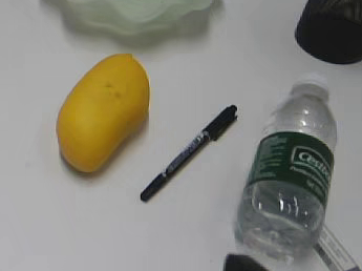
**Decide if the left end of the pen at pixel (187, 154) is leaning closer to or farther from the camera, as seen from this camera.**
Closer

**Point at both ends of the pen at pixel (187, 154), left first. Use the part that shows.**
(140, 198) and (237, 108)

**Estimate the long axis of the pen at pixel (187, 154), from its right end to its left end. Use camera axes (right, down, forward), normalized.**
(-0.59, 0.54, -0.60)

